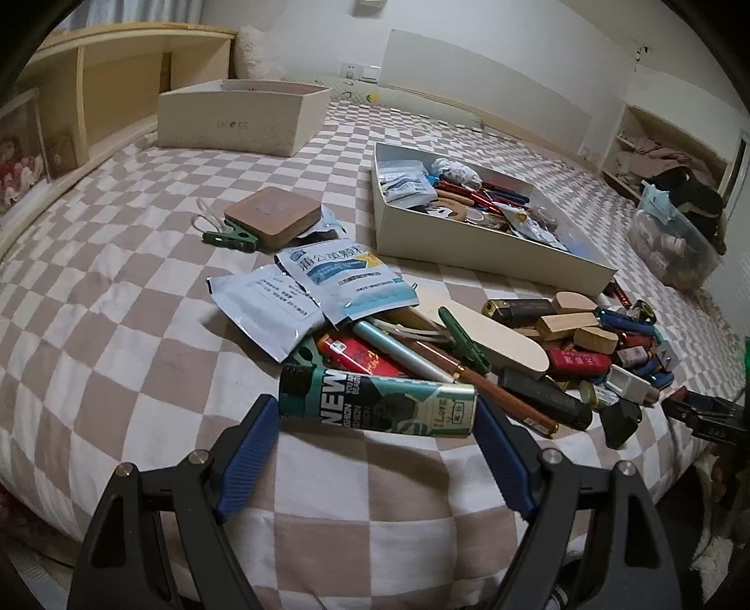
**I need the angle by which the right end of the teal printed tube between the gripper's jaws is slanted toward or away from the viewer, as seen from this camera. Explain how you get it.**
Ends: right (474, 417); left (278, 385)
Axis, left to right (right, down, forward): x=0.98, y=0.13, z=-0.12
Result: toward the viewer by 4 deg

